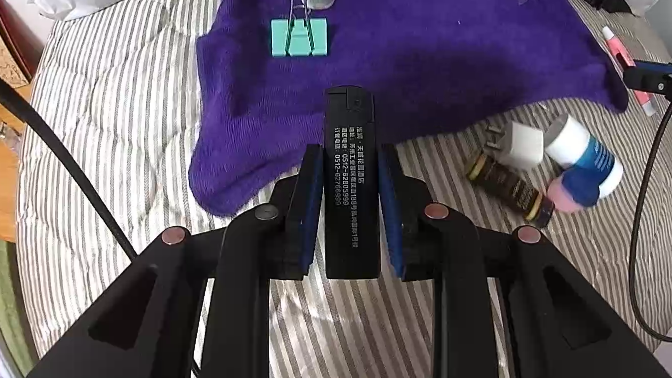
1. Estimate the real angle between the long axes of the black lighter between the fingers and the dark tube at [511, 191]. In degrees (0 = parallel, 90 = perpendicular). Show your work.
Ends: upper [351, 86]; lower [349, 279]
Axis, lower to upper (right, down, forward): (0.02, -1.00, 0.07)
Other ends: right [550, 219]; left [471, 162]
Other axis, left to right: (0.77, 0.63, -0.09)
Result: 51 degrees
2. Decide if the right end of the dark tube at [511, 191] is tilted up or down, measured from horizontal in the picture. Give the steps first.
Ends: right [550, 219]; left [471, 162]
Result: down
